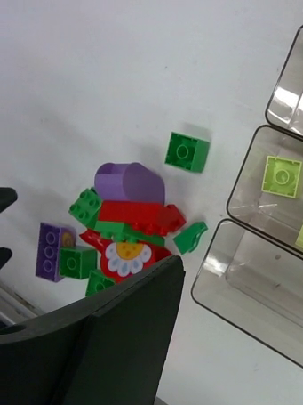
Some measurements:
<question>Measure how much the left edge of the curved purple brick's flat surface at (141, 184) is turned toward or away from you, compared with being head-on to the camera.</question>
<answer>toward me by 51°</answer>
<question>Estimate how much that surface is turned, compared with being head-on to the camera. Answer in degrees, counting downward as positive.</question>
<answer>-4</answer>
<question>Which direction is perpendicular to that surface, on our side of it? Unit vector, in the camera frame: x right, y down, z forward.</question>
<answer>[0.79, -0.02, -0.61]</answer>
